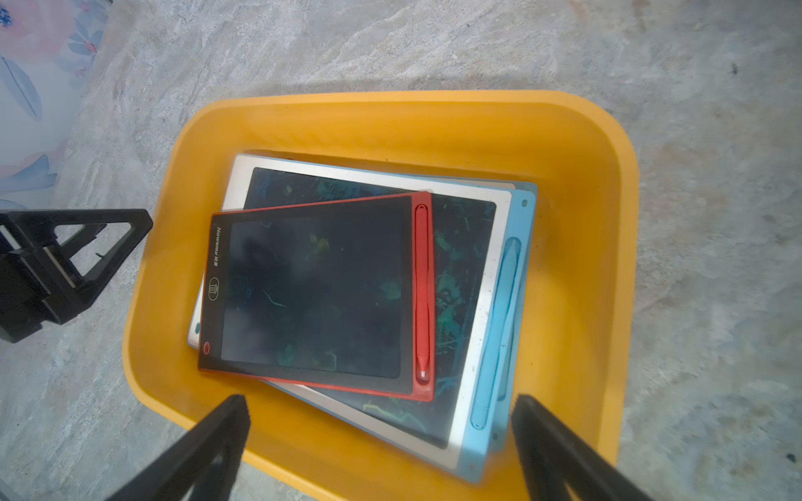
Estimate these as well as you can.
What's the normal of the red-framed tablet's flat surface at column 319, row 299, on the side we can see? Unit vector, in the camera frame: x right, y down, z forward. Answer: [-0.27, -0.12, -0.96]
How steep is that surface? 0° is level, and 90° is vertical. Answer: 2°
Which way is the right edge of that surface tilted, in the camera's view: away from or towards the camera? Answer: towards
